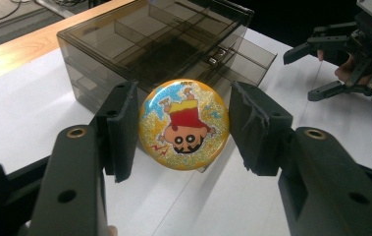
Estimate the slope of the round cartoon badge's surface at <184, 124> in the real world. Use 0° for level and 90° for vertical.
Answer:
36 degrees.
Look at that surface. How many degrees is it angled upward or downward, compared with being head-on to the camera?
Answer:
Up by 2 degrees.
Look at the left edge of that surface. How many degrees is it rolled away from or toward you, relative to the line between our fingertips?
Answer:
Toward by 1 degree.
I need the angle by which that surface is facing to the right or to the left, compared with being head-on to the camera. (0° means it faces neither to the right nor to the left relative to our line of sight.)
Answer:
Right by 4 degrees.
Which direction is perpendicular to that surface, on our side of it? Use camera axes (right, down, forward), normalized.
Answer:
x=0.08, y=-0.06, z=-0.99
